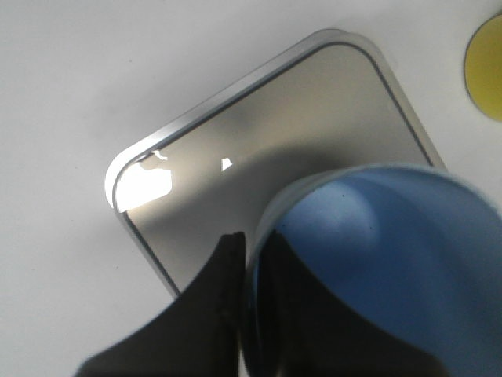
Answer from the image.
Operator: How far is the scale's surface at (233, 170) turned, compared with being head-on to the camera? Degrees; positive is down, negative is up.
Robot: 6
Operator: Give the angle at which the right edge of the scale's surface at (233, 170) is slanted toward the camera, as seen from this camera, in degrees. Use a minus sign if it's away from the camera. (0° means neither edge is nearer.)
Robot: -5
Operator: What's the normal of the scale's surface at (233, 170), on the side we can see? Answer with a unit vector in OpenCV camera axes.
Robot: (0.13, 0.16, -0.98)
